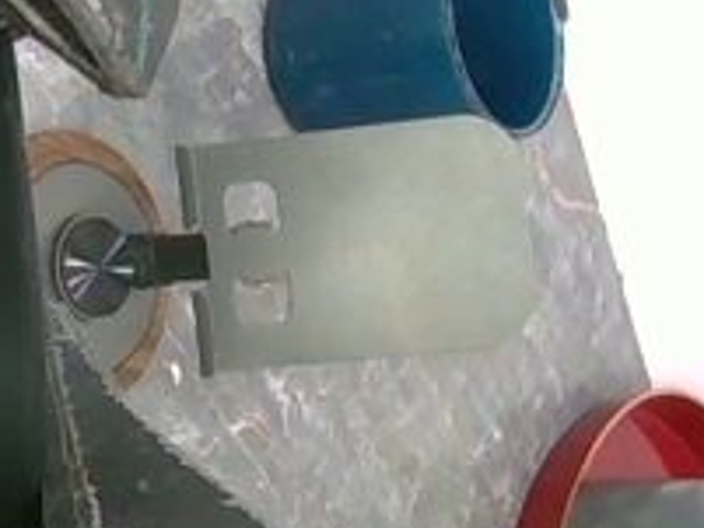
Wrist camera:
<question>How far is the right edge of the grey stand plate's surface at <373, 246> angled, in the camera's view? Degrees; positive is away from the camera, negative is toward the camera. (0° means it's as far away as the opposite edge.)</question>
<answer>3</answer>
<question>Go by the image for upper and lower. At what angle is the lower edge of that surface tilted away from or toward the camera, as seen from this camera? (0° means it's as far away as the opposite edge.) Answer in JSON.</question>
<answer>{"direction": "none", "degrees": 0}</answer>
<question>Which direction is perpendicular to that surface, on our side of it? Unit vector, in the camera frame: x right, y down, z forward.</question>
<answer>[0.03, 0.02, -1.00]</answer>
